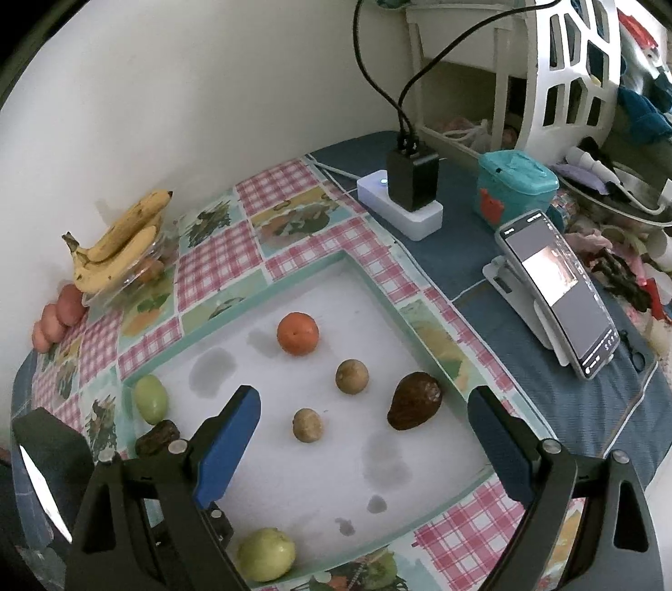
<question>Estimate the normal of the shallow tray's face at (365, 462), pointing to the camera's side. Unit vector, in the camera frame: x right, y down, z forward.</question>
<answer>(-0.19, -0.56, -0.81)</answer>
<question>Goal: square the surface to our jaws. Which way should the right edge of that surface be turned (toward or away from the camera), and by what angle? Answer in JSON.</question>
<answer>{"turn": "away", "degrees": 7}</answer>
